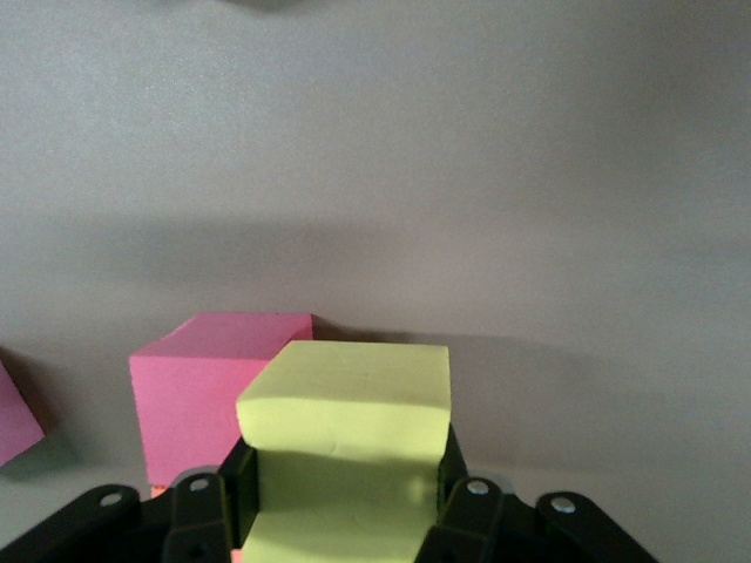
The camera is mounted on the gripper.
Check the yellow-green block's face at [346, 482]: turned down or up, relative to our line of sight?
down
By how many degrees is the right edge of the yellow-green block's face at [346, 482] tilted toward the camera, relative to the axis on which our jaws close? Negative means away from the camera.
4
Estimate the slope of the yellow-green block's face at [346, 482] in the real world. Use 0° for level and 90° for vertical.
4 degrees
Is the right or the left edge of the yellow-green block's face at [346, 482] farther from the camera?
the left edge
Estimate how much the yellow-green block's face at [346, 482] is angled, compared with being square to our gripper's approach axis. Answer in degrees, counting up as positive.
-6
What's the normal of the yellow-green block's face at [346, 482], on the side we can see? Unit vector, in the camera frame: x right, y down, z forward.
[-0.08, 0.17, -0.98]
